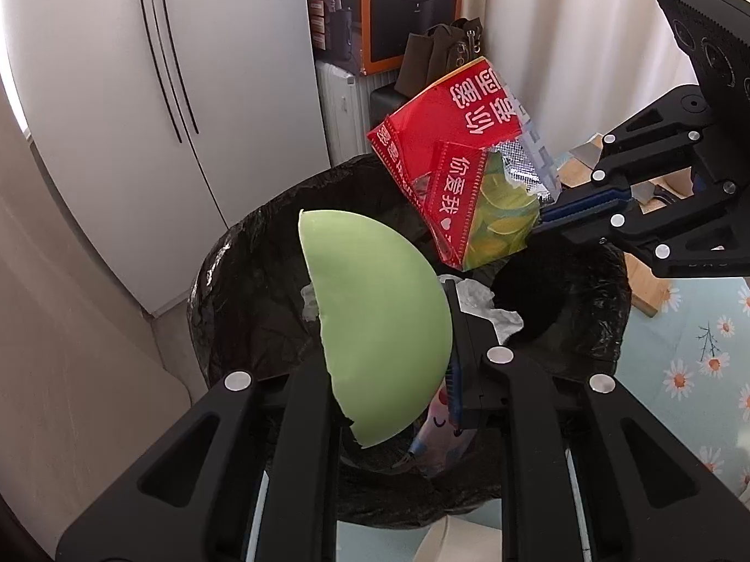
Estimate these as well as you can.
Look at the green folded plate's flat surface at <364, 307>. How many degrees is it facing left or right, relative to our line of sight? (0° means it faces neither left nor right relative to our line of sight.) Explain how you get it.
Normal (right, down, forward): [-0.03, -0.32, -0.95]
Result: left by 4 degrees
